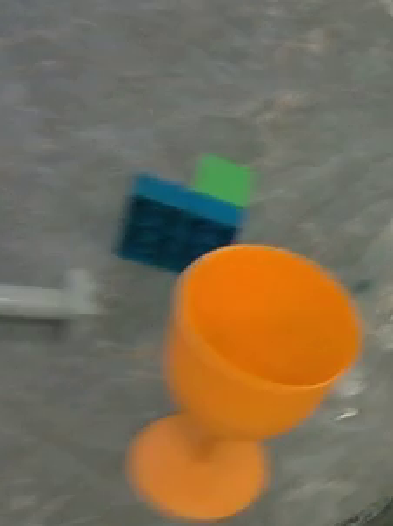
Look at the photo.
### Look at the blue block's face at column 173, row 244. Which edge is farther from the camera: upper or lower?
Lower.

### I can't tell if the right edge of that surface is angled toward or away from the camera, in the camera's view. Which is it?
Toward.

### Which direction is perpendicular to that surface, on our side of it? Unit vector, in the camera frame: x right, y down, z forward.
(-0.23, 0.70, -0.67)

